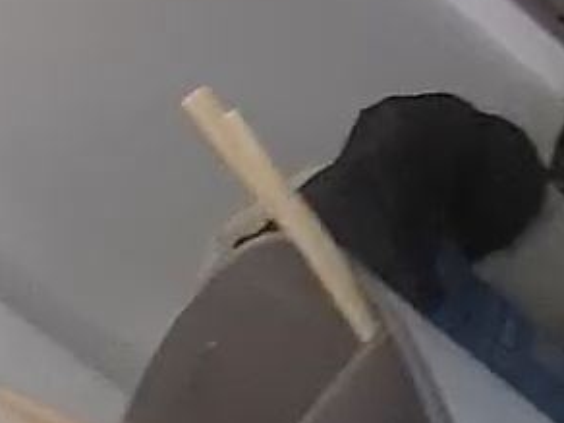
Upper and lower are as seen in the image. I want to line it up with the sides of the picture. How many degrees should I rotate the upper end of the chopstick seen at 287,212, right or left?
turn it right by 37 deg

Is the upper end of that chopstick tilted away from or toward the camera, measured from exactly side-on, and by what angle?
toward the camera by 7 deg

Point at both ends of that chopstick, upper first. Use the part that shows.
195,88 and 381,335

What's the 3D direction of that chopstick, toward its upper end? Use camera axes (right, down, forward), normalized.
(-0.61, -0.79, -0.12)

